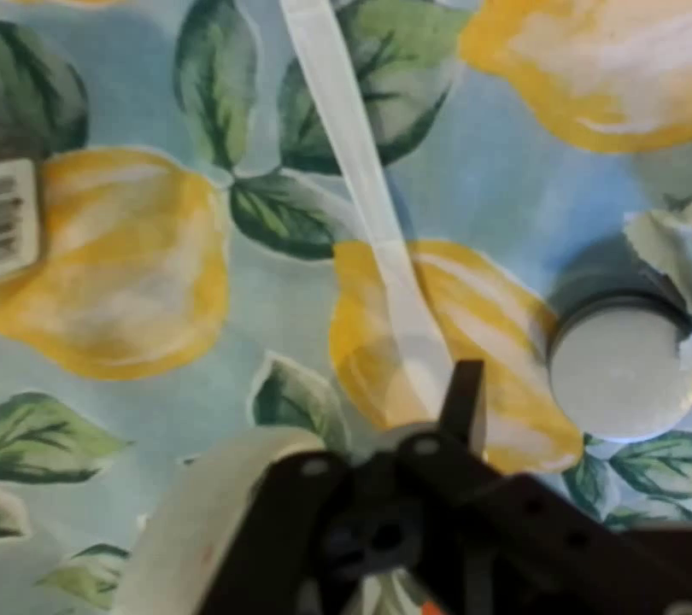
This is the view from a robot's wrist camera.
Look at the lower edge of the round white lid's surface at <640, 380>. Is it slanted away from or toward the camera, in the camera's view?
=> Away
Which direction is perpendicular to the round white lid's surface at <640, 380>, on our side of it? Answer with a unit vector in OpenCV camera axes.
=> x=-0.38, y=0.32, z=-0.87
